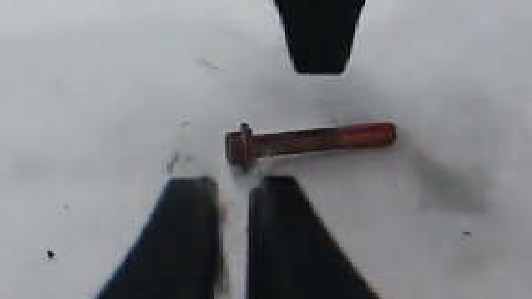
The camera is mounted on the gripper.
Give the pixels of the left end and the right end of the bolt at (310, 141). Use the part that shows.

(225, 148) and (396, 134)

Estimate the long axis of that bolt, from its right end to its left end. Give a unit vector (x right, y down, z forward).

x=-0.99, y=0.09, z=-0.10

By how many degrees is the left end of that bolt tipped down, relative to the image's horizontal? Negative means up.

5

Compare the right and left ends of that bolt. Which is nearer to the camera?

left

